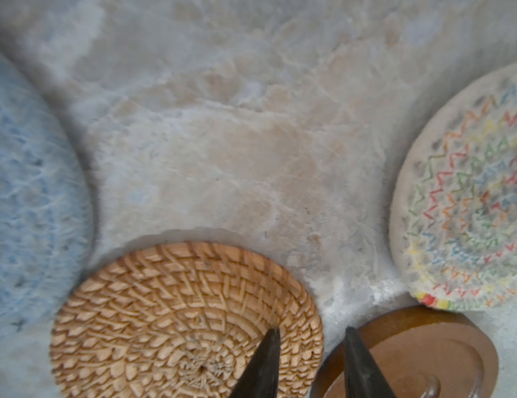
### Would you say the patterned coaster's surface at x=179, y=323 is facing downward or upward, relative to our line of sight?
Downward.

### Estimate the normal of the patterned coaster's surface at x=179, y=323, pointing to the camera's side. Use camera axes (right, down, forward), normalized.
(-0.02, 0.25, -0.97)

